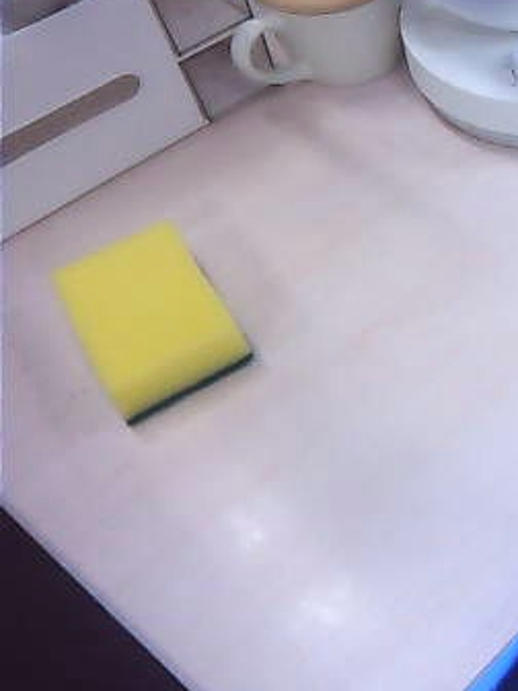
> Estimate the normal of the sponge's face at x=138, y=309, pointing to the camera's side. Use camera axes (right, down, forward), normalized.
x=-0.29, y=-0.55, z=-0.78
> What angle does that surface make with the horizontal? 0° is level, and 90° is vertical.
1°
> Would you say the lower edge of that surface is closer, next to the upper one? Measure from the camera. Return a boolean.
true
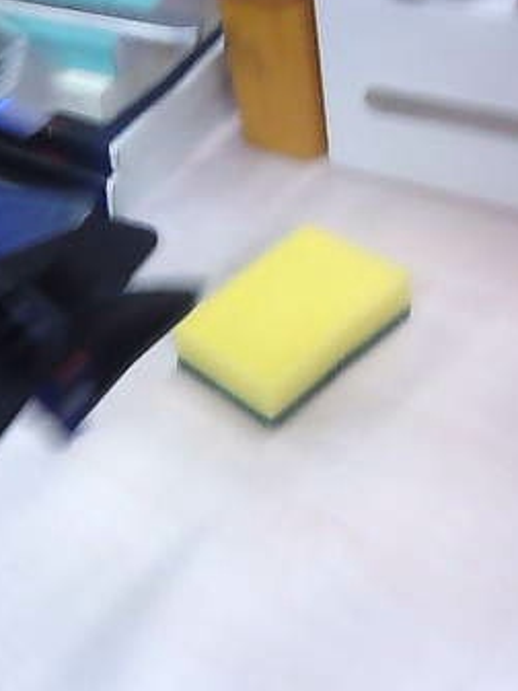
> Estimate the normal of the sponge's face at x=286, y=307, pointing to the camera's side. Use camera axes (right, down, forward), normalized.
x=-0.11, y=-0.65, z=-0.75
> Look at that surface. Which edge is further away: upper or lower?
the upper edge
